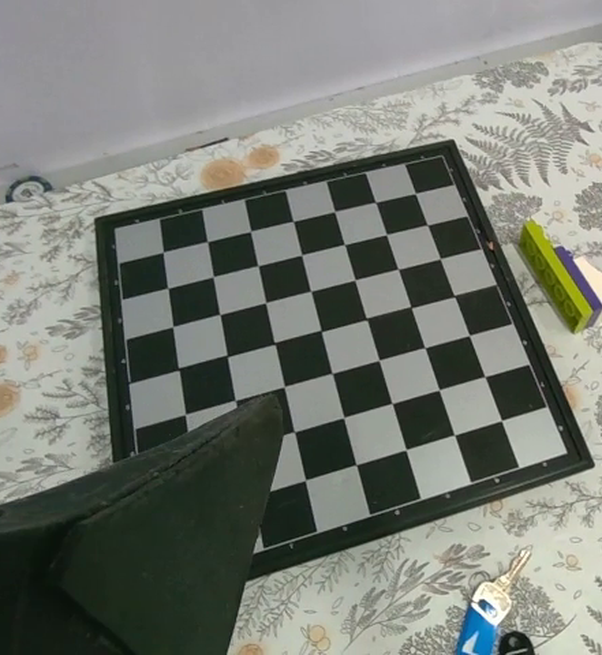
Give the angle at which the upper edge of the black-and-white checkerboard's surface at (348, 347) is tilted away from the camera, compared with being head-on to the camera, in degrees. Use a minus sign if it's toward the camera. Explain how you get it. Normal (right, down, forward): x=-0.18, y=-0.45, z=-0.87
Result: 25
